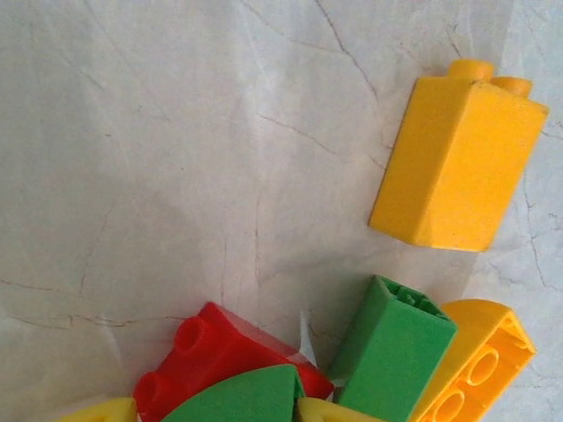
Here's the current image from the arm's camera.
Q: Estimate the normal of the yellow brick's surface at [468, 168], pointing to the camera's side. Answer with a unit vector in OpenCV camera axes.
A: [0.52, 0.28, -0.81]
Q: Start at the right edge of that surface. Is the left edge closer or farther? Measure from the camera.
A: closer
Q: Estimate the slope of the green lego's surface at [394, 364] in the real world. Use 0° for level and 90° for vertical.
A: 33°
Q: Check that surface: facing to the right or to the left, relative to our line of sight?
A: right
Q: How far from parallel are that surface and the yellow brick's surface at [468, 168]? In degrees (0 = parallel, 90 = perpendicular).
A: 32°
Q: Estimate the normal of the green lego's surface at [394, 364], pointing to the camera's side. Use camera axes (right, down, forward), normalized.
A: [0.08, 0.01, -1.00]
